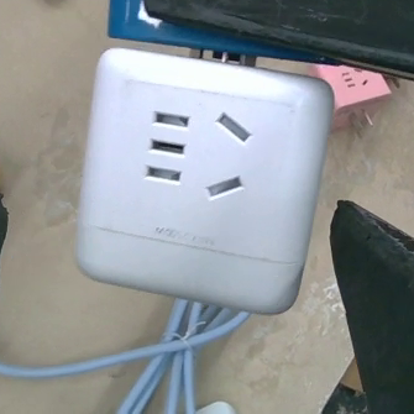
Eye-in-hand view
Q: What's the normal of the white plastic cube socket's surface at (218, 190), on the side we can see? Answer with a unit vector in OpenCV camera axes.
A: [-0.13, 0.21, -0.97]
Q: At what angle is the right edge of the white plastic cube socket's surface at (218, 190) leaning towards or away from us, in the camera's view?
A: 6 degrees towards
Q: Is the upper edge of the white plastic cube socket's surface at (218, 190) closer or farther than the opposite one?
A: closer
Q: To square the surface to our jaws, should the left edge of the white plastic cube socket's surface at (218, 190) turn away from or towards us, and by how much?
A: turn it 9 degrees towards us
